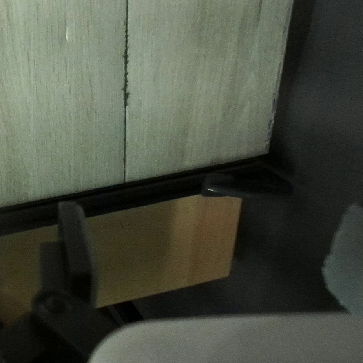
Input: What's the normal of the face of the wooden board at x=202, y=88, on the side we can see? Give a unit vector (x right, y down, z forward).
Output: (0.50, 0.41, -0.76)
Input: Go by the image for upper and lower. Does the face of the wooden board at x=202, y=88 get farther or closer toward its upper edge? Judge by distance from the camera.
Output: Closer
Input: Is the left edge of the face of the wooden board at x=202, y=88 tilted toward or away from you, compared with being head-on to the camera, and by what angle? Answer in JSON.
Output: {"direction": "toward", "degrees": 34}
